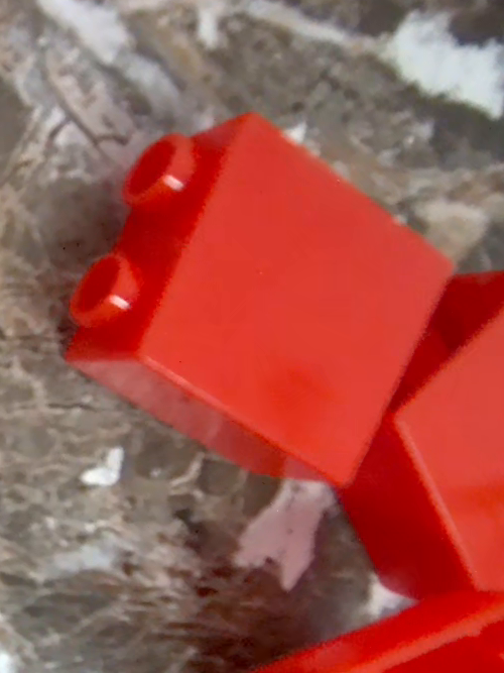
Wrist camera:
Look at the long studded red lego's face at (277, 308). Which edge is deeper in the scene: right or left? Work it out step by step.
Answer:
Normal (right, down, forward): (0.71, -0.01, -0.70)
Result: the right edge
